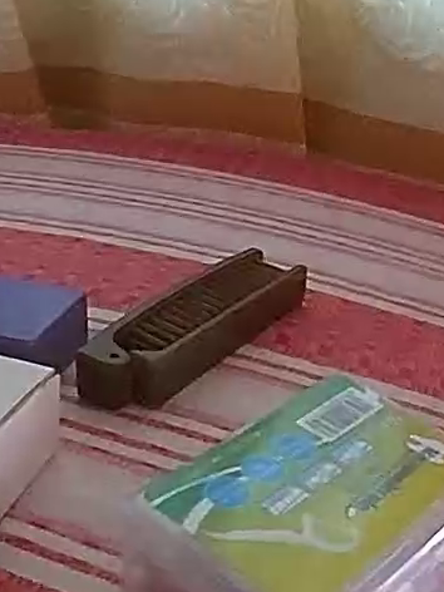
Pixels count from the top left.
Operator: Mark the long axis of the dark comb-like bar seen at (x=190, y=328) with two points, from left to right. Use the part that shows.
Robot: (x=82, y=398) and (x=299, y=260)
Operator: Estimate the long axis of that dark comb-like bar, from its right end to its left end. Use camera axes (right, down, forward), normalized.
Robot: (-0.55, 0.35, -0.76)
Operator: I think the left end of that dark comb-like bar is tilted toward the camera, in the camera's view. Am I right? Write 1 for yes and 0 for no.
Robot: 1
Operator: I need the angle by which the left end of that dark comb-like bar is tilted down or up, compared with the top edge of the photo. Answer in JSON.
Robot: {"direction": "down", "degrees": 32}
